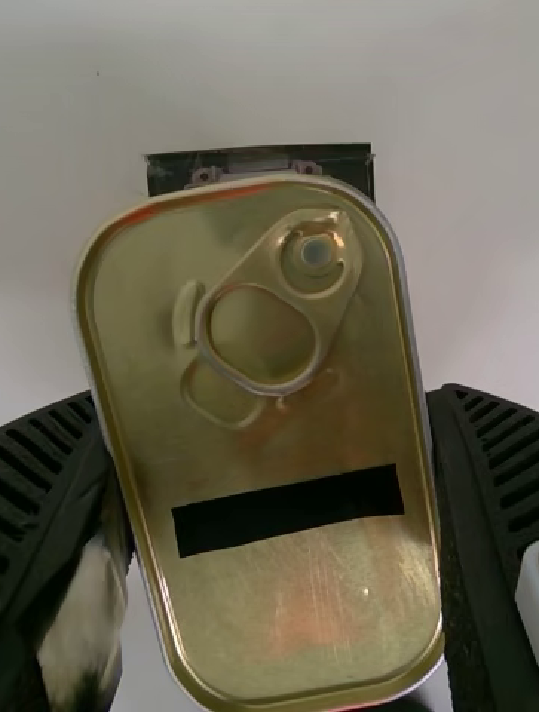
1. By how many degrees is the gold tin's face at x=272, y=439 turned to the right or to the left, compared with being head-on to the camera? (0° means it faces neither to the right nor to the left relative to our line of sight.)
To the left by 1°
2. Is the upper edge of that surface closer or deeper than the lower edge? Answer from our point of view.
Closer
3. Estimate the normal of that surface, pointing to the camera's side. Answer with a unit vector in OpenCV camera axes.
x=-0.03, y=0.15, z=-0.99
